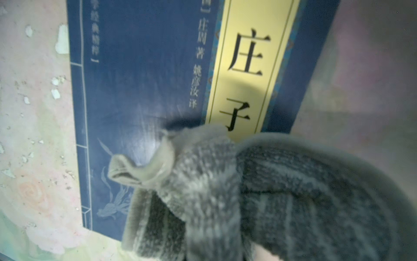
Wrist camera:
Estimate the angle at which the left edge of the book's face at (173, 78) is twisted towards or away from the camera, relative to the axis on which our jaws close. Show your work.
Normal (right, down, forward): [-0.19, 0.25, -0.95]
Line between the fingertips: [1.00, 0.01, 0.00]
Result: away by 11 degrees
